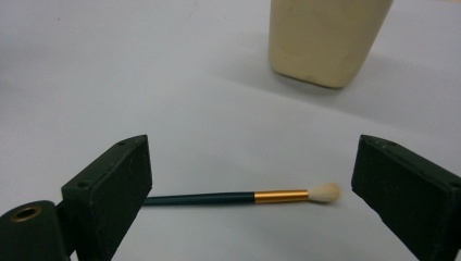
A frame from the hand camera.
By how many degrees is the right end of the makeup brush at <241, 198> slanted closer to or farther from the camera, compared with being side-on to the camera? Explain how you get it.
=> Ends: right <340, 194>; left <144, 201>
Axis, left to right (right, down, forward): (1.00, -0.06, -0.08)
Result: 3° closer.
